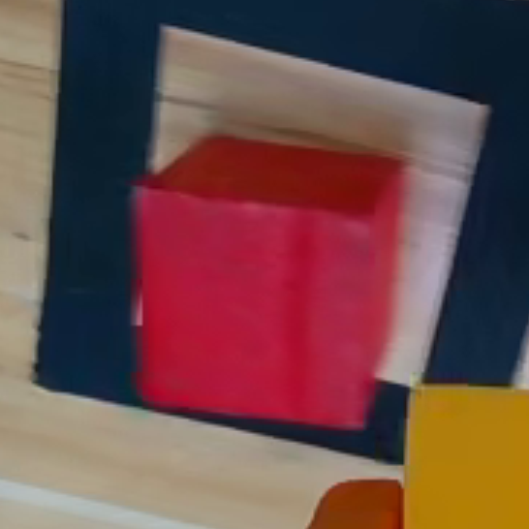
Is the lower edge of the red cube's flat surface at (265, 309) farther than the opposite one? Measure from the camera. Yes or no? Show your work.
Normal (right, down, forward): x=-0.19, y=0.40, z=-0.90
Result: Yes.

